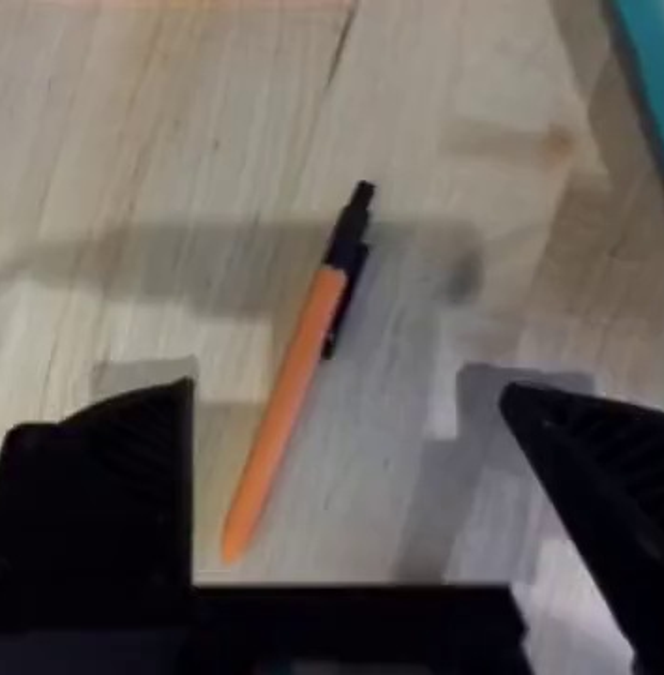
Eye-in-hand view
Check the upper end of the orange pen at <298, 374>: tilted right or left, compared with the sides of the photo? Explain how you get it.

Ends: upper <372, 184>; lower <224, 562>
Result: Right

